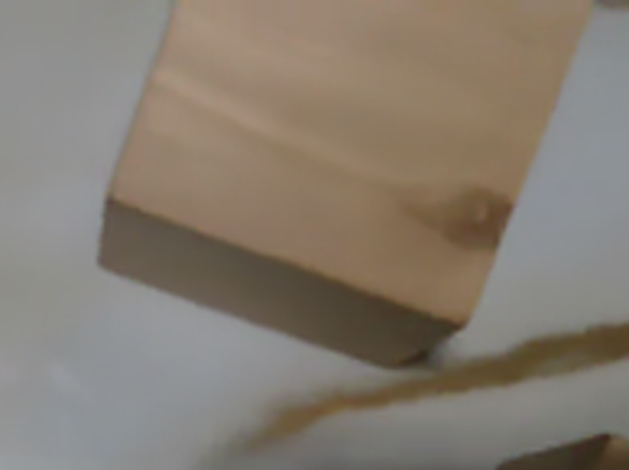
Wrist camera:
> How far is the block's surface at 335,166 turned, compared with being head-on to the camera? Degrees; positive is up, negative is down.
14
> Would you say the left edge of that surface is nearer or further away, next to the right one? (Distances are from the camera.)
nearer
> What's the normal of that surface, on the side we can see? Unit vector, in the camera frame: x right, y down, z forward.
[0.17, -0.19, -0.97]
